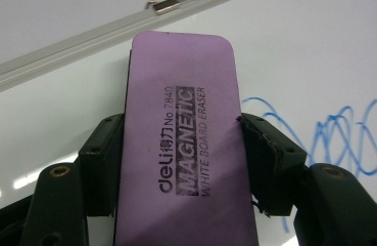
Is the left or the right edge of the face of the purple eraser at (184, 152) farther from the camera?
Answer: The right edge
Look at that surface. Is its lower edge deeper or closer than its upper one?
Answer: Closer
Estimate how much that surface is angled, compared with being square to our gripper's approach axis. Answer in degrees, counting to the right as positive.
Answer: 4
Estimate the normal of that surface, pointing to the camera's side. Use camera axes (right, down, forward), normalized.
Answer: (0.17, -0.34, -0.93)
